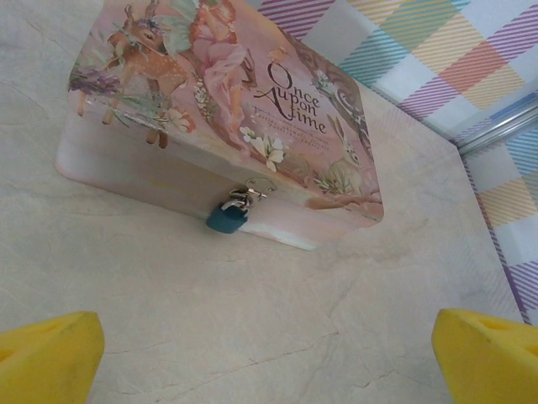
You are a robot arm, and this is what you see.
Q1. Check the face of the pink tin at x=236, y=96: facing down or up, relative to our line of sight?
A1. up

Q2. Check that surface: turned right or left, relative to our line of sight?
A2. right

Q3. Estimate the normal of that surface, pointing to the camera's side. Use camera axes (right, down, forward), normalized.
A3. (0.59, -0.41, -0.70)

